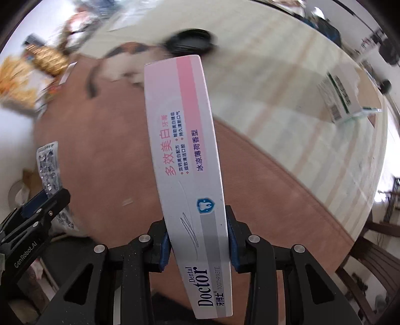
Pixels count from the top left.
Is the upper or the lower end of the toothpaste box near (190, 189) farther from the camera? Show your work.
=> Ends: lower (216, 318); upper (170, 57)
Axis, upper to lower (right, down, forward): [0.16, 0.98, 0.08]
Result: The lower end.
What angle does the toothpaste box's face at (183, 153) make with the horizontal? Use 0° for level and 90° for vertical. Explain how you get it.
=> Normal (right, down, forward): [0.00, 0.11, -0.99]
Up: [-0.15, -0.09, -0.98]
Result: 14°.
